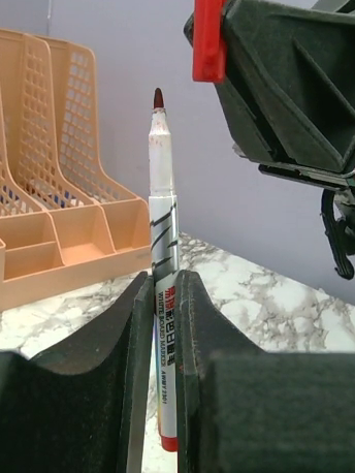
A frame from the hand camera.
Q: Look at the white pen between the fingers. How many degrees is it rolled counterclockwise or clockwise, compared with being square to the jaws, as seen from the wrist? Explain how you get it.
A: Ends: upper 161,88; lower 167,451
Axis, lower to upper (right, down, forward): [-0.01, -0.99, -0.12]
Fingers: [0.00, -0.78, 0.63]
Result: counterclockwise by 1 degree
